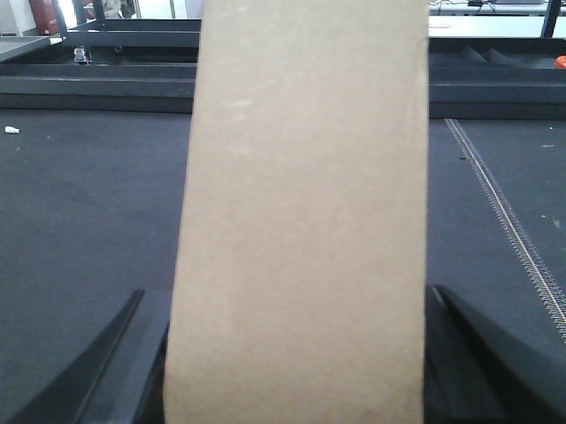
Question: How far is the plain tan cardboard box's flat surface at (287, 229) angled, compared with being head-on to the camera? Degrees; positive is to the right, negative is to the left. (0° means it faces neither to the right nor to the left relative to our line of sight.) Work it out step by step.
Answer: Normal (right, down, forward): (-0.04, -0.07, -1.00)
Result: -2

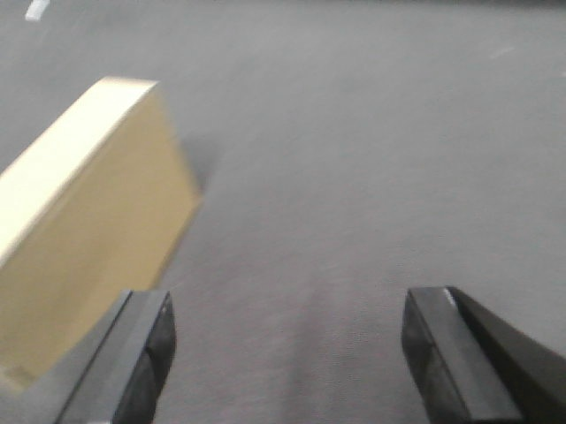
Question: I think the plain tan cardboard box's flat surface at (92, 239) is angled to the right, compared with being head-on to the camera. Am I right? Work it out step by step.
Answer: Normal (right, down, forward): (0.95, 0.15, -0.28)
Result: Yes

